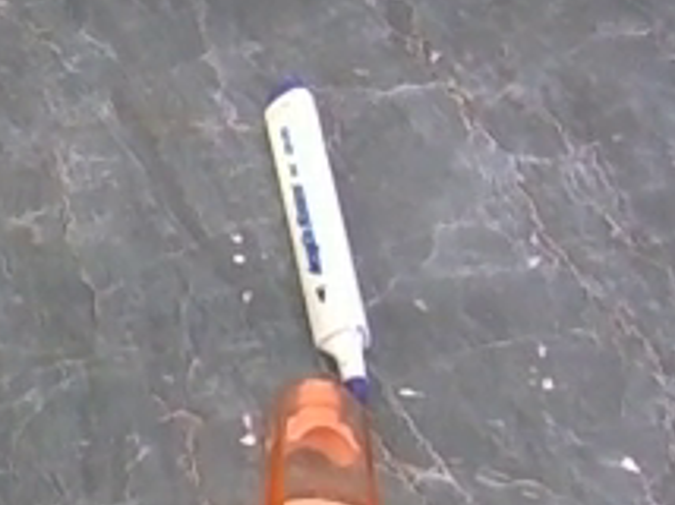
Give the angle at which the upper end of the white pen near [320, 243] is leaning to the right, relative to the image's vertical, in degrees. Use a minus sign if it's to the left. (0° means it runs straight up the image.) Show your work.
Ends: upper [283, 86]; lower [356, 401]
Result: -13
